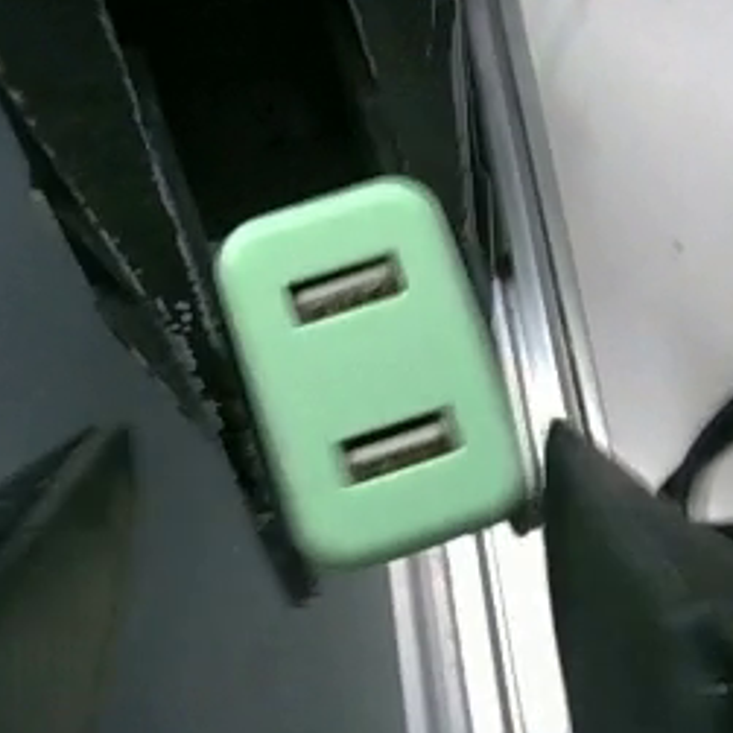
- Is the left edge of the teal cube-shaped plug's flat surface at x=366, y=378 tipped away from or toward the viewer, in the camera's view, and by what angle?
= 9 degrees away
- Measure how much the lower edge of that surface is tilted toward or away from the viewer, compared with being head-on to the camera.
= 3 degrees toward
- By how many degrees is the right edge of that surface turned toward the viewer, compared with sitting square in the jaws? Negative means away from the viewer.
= 8
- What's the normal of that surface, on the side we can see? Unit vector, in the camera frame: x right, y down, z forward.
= [-0.16, -0.05, -0.99]
